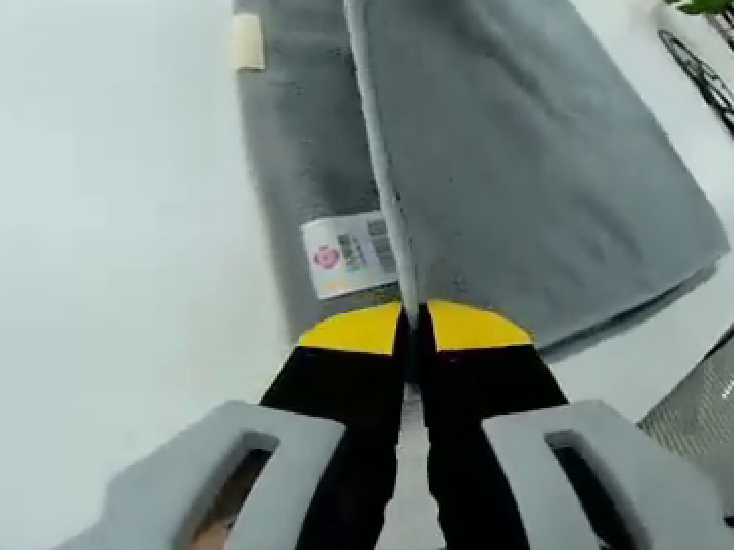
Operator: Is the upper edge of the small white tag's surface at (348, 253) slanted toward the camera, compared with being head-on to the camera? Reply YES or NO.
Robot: NO
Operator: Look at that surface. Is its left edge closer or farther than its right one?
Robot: closer
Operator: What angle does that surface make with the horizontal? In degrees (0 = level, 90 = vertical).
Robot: 1 degree
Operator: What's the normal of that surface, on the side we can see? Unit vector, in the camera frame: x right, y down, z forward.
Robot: (0.34, -0.34, -0.88)
